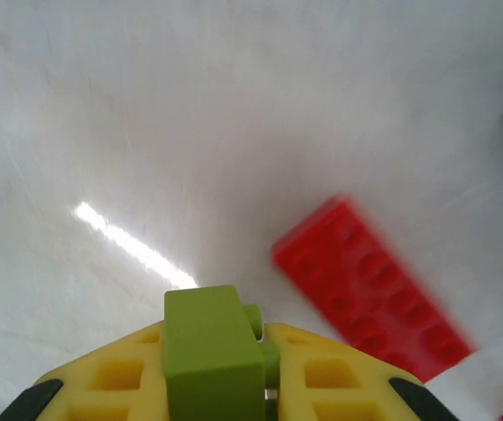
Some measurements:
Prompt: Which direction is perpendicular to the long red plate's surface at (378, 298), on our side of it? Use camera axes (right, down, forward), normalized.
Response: x=-0.02, y=0.09, z=-1.00

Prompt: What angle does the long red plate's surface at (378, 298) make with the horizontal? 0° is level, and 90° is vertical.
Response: 3 deg

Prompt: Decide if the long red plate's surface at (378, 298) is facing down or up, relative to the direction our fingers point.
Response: Up

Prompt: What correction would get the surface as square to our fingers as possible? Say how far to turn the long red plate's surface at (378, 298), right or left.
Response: Turn it 6 deg right

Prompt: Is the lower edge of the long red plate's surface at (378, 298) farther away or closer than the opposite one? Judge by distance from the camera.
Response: Farther away

